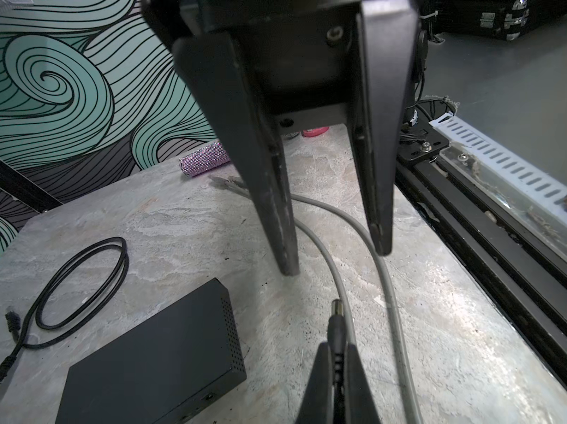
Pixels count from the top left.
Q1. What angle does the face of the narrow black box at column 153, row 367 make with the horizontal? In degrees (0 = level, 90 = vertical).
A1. 1°

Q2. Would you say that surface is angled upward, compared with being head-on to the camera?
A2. yes

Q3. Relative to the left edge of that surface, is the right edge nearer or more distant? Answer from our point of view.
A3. nearer

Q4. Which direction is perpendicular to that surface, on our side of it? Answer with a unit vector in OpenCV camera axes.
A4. (-0.38, -0.66, -0.65)

